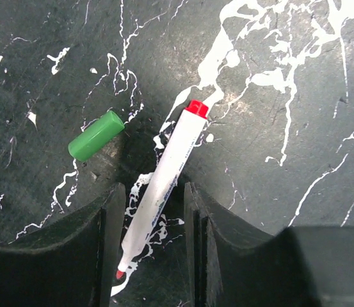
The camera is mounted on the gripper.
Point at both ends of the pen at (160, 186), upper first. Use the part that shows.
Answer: (200, 101) and (116, 278)
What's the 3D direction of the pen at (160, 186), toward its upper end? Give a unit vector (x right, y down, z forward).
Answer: x=0.42, y=-0.89, z=-0.18
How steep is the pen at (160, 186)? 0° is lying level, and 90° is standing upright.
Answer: 1 degree
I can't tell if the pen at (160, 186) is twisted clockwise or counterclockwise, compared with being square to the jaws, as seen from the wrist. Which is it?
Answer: Clockwise
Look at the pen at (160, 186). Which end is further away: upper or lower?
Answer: Lower
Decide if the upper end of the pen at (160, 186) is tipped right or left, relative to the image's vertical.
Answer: Right
